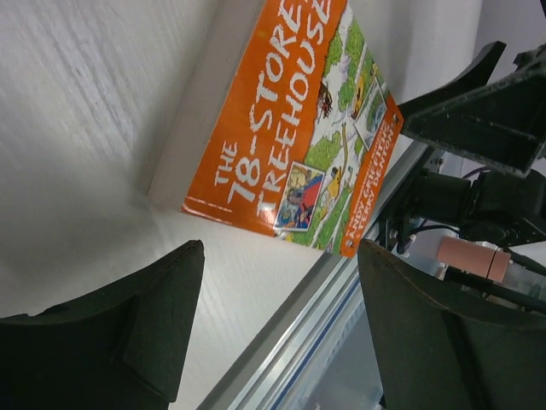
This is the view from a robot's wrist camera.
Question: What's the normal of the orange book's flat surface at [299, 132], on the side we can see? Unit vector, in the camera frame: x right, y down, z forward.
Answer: x=0.77, y=0.26, z=-0.58

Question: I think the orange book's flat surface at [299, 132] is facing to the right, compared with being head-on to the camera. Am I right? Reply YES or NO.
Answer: YES

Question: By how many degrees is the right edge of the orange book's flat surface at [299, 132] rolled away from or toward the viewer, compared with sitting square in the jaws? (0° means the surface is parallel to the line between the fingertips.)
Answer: away by 52°

